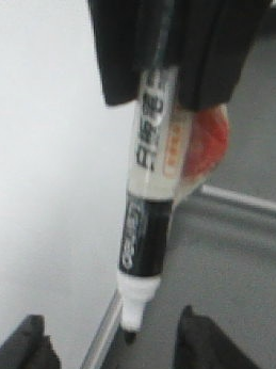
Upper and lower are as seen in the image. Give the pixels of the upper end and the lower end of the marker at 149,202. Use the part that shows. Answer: 169,67 and 130,332
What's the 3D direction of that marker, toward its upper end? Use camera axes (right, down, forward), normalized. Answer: (0.10, -0.83, -0.55)
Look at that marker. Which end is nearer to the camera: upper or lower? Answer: upper
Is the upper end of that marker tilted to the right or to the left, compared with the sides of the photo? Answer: right
